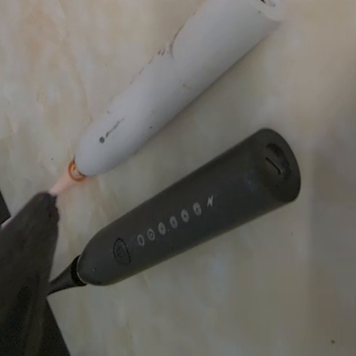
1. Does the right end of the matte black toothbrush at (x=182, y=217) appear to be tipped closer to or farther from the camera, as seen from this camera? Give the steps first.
Ends: right (x=293, y=153); left (x=49, y=292)
Axis, left to right (right, down, forward): x=0.62, y=-0.34, z=-0.71
Result: closer to the camera
